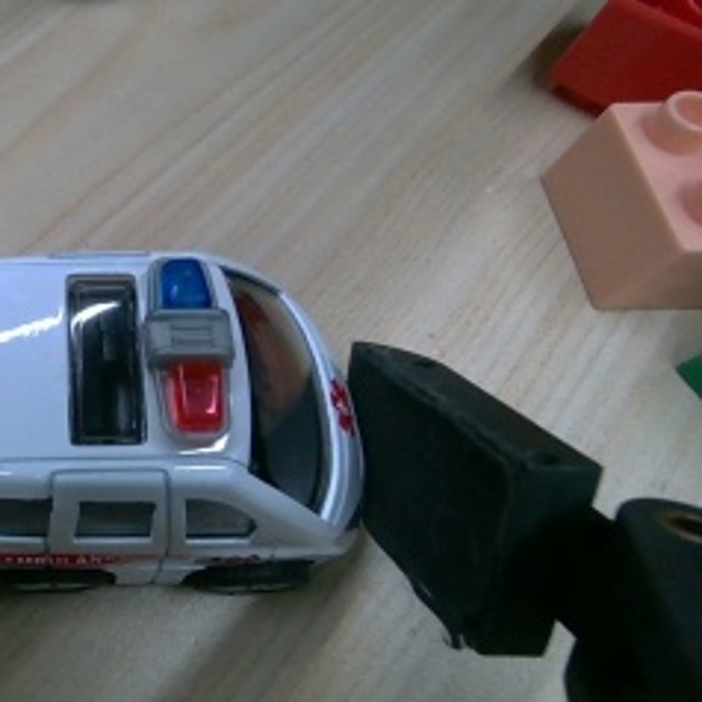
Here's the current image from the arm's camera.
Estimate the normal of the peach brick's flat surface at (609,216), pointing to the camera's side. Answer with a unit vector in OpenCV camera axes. [-0.92, 0.05, -0.38]
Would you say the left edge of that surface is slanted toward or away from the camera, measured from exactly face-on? Away from the camera.
